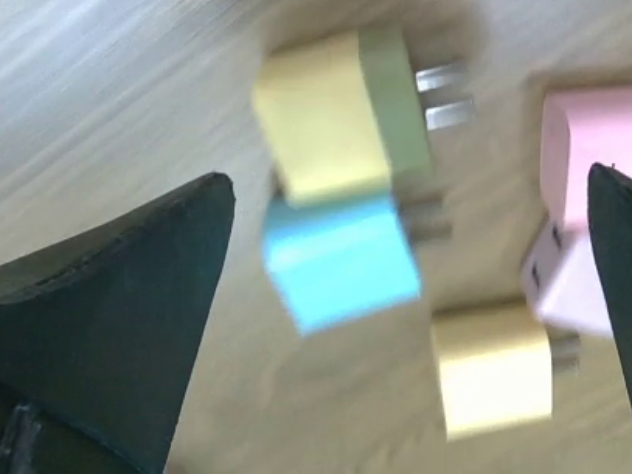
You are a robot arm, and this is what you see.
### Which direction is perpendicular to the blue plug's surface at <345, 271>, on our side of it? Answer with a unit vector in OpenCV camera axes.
x=0.00, y=0.61, z=-0.79

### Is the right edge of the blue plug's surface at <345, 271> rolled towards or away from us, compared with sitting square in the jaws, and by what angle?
Away by 9 degrees.

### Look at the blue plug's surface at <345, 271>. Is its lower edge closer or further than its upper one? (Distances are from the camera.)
Further.

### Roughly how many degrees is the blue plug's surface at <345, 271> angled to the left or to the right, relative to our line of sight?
Right by 3 degrees.

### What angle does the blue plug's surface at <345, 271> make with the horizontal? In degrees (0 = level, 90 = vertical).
2 degrees.

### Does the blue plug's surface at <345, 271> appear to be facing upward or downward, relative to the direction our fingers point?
Up.

